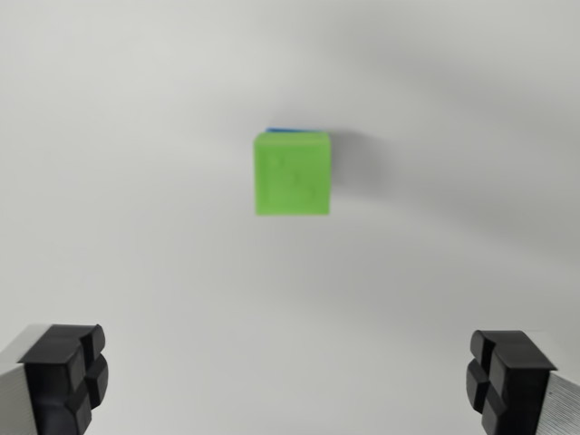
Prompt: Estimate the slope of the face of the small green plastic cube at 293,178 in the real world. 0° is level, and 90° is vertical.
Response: 3 deg

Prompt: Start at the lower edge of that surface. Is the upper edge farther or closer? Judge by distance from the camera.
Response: Closer

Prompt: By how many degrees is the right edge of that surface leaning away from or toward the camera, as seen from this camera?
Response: 3 deg away

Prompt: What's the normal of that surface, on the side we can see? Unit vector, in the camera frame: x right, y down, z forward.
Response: x=0.04, y=0.25, z=-0.97

